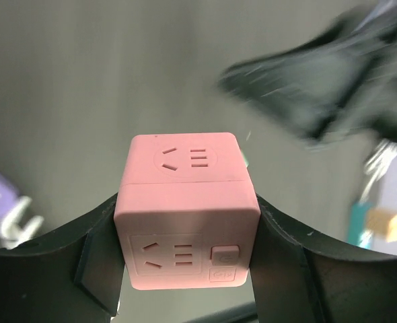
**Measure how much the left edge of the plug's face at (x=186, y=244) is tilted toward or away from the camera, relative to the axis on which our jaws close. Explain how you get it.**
Normal (right, down, forward): [0.08, 0.53, -0.84]
Line between the fingertips: [1.00, 0.00, 0.03]
Result: Toward the camera by 3 degrees.

